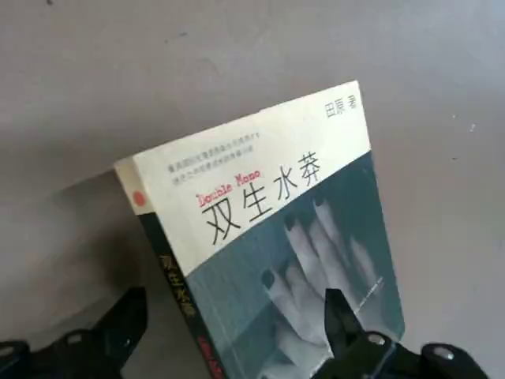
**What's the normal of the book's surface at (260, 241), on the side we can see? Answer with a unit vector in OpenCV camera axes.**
[0.67, -0.04, -0.74]

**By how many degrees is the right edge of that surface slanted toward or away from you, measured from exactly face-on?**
away by 43°

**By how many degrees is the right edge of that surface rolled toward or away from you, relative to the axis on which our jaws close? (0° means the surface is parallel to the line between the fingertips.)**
away by 43°

